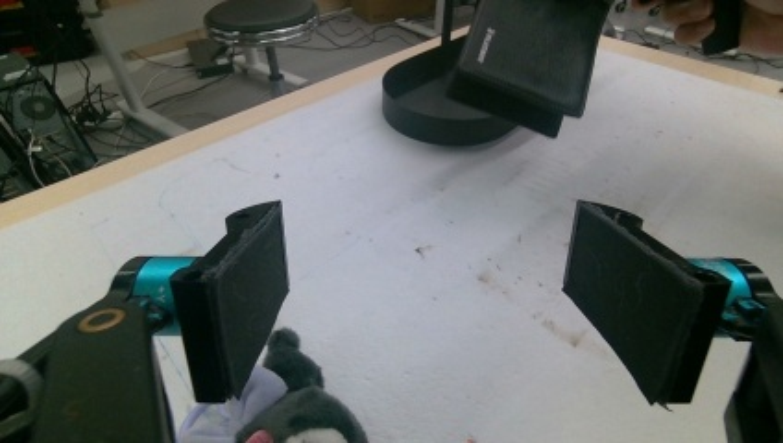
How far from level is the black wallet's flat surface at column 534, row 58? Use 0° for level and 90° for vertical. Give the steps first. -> Normal (right, down, forward): x=-0.05, y=-0.13, z=-0.99
Up: x=0.01, y=-0.73, z=-0.68
Result: 40 deg.
